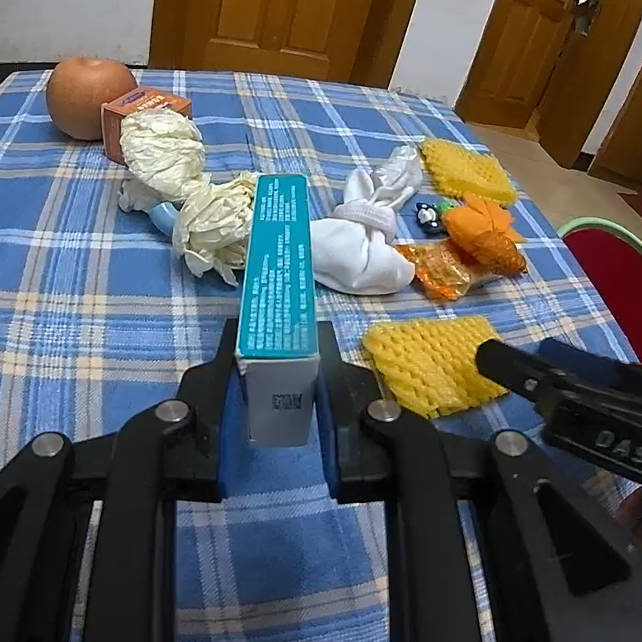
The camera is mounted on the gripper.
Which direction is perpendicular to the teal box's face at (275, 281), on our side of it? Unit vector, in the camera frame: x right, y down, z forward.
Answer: (0.06, -0.61, -0.79)
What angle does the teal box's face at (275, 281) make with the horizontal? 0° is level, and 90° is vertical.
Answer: 11°
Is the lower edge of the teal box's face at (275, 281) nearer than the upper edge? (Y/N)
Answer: Y
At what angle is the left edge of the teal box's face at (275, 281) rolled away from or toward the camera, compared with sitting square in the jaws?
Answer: Away by 1°
